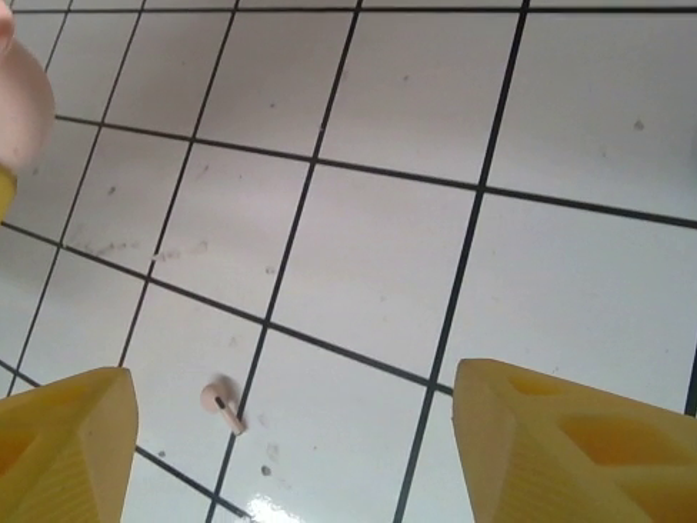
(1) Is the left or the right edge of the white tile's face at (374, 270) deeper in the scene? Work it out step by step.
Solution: Normal (right, down, forward): x=-0.39, y=-0.15, z=-0.91
Result: the left edge
